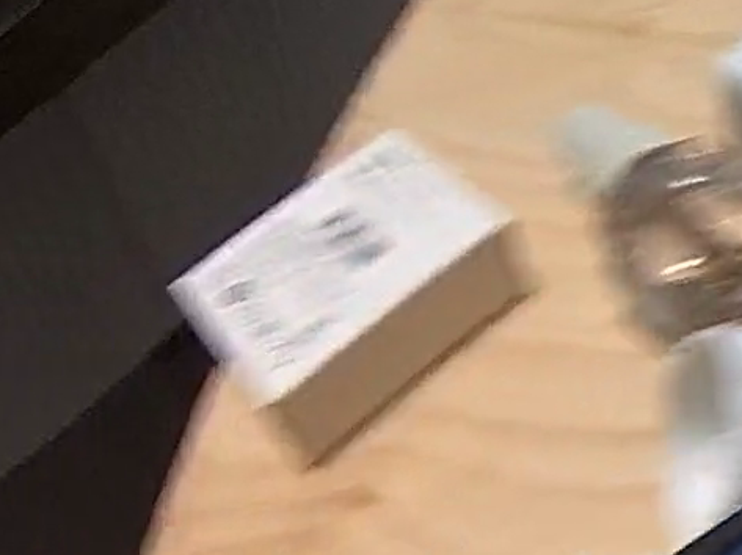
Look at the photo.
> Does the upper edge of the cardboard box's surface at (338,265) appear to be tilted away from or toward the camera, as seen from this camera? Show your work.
Normal (right, down, forward): (-0.30, -0.67, -0.68)
Result: away from the camera
